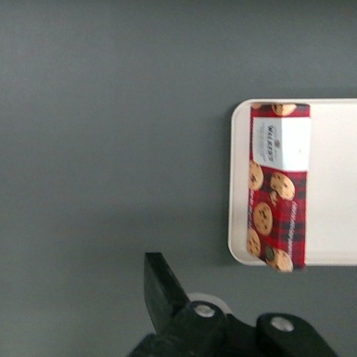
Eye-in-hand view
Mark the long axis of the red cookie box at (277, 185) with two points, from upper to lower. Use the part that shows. (281, 103) and (272, 269)
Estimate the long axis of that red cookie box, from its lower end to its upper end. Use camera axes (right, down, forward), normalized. (0.03, -0.97, -0.25)
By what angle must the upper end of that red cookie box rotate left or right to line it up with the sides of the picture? turn it left by 3°
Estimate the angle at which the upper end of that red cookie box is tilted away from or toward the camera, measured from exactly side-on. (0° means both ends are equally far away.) toward by 15°
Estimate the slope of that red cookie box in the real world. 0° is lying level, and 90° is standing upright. 4°
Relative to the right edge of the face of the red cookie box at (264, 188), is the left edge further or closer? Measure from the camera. further
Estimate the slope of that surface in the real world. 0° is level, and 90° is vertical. 88°
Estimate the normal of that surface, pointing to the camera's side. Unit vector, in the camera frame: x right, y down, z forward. (-0.94, 0.06, -0.33)
